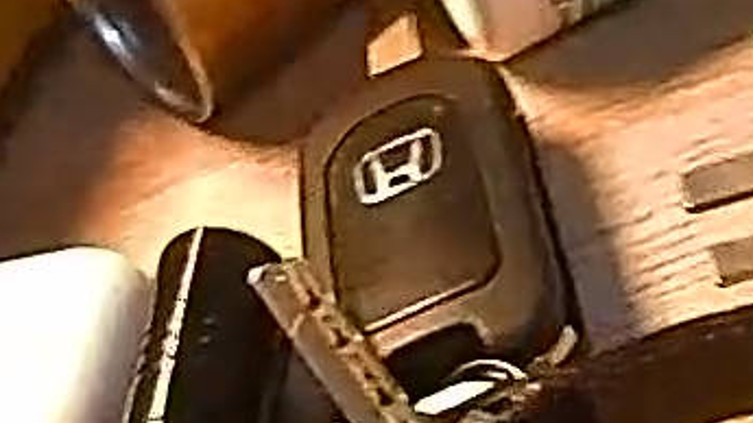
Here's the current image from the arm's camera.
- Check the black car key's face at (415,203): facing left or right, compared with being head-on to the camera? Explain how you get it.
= Normal (right, down, forward): [-0.42, -0.68, -0.60]
Result: left
